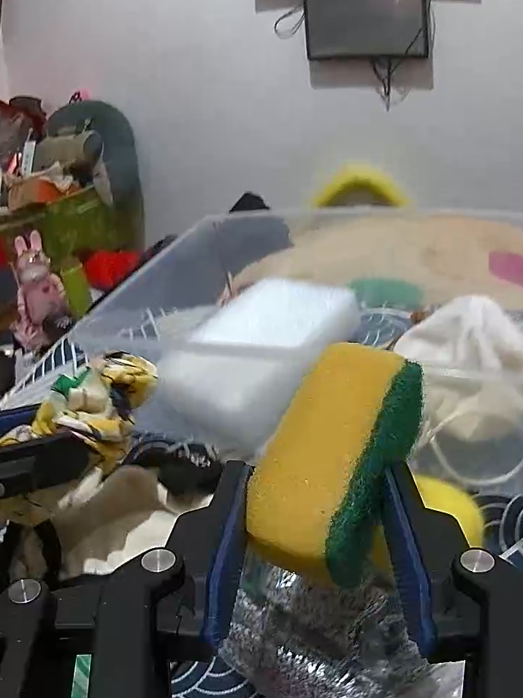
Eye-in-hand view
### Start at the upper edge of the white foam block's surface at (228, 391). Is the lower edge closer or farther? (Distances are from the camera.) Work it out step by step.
Normal (right, down, forward): x=-0.40, y=0.65, z=-0.64
Result: Farther.

